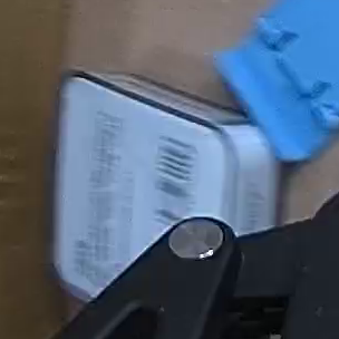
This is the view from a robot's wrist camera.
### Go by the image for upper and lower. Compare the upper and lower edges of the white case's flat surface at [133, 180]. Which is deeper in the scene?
Lower.

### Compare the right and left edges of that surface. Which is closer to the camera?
Right.

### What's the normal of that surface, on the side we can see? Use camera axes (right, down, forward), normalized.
[-0.67, 0.11, -0.74]

